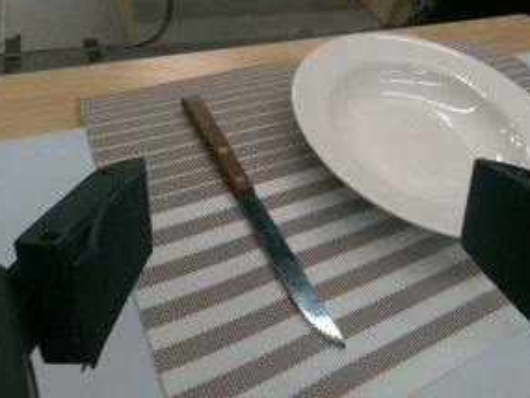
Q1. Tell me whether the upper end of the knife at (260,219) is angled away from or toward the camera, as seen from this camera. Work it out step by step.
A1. Ends: upper (188,95); lower (336,350)
Axis, lower to upper (right, down, forward): (-0.47, -0.77, 0.43)
Result: away

